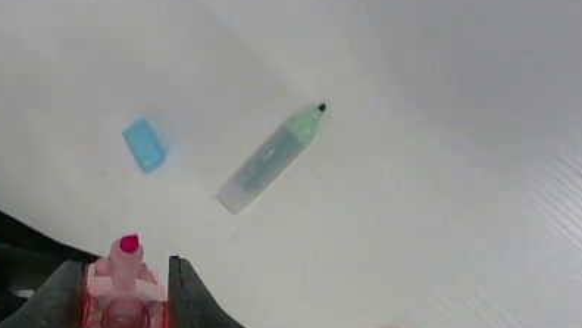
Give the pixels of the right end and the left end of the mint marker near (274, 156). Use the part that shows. (325, 105) and (224, 205)
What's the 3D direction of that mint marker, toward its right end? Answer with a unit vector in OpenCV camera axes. x=0.70, y=-0.70, z=-0.11
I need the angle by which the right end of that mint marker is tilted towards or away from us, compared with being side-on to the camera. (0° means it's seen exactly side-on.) Towards us by 7 deg.
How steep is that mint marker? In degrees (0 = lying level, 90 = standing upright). 3 deg.
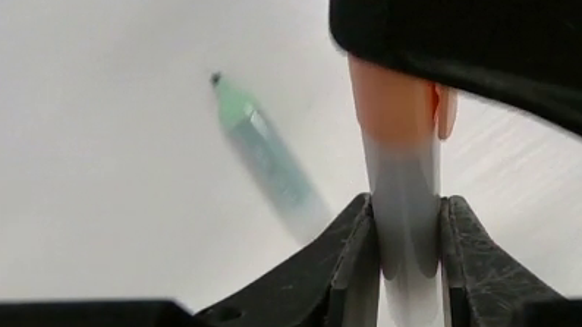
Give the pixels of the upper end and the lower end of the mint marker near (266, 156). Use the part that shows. (213, 74) and (318, 236)
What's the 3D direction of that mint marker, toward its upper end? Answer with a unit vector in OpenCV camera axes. x=-0.54, y=-0.84, z=0.10
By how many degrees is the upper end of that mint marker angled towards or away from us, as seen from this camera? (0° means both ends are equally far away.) Away from us by 8 deg.
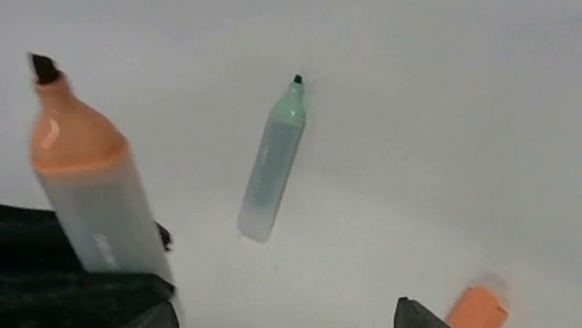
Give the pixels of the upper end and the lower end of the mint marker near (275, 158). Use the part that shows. (300, 76) and (251, 239)
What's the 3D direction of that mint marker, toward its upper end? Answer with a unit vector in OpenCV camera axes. x=0.29, y=-0.95, z=-0.06
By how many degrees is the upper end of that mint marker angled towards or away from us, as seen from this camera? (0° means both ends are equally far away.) Towards us by 4 deg.
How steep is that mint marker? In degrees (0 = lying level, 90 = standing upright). 3 deg.
